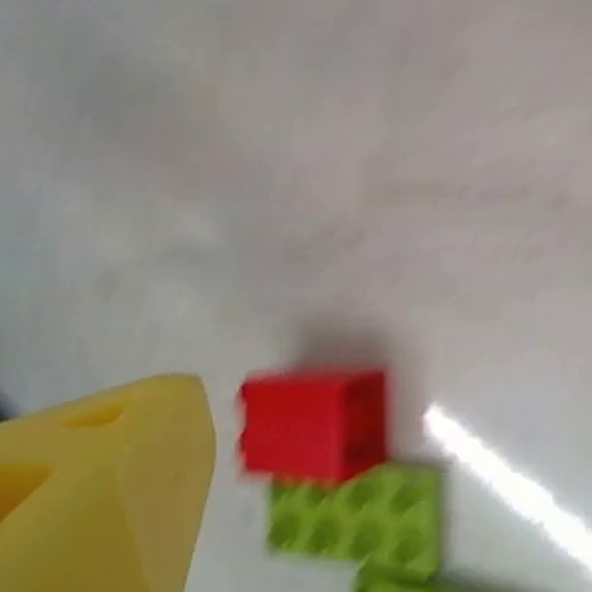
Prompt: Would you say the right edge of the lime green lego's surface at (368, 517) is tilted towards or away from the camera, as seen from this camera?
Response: Towards

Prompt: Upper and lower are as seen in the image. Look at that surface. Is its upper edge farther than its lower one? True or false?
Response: False

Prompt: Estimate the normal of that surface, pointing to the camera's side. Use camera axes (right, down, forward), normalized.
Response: [-0.55, 0.07, -0.83]

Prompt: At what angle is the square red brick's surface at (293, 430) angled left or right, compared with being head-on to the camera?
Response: 35° left

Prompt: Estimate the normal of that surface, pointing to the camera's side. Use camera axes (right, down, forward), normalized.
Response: [-0.57, 0.06, -0.82]

